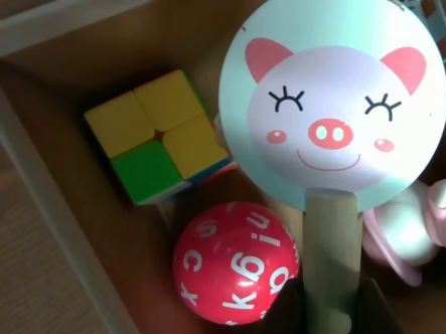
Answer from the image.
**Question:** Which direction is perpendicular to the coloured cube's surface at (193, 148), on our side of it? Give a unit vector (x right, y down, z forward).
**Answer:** [-0.09, -0.07, -0.99]

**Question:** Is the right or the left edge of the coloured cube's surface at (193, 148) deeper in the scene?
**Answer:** the left edge

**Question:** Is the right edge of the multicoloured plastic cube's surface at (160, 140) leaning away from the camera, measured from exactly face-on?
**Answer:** no

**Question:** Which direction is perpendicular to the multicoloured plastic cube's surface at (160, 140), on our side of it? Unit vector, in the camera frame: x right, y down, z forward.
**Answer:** [-0.13, -0.07, -0.99]

